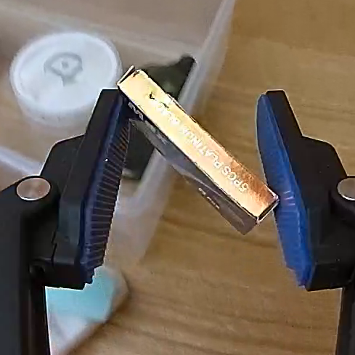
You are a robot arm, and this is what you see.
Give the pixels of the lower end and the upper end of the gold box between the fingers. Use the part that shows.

(266, 221) and (124, 74)

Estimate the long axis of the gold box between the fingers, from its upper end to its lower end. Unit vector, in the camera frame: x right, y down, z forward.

[0.65, 0.72, -0.26]

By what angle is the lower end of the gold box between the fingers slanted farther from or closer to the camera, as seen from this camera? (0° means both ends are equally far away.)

closer to the camera by 17 deg

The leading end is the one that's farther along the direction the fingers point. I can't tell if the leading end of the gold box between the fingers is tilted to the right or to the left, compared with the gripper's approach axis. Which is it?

to the left

